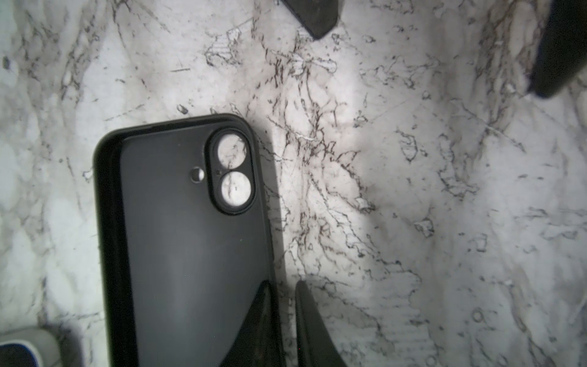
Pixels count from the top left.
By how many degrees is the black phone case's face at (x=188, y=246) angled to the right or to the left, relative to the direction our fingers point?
1° right
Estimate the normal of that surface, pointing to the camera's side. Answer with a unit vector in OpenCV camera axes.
(0.07, -0.05, -1.00)
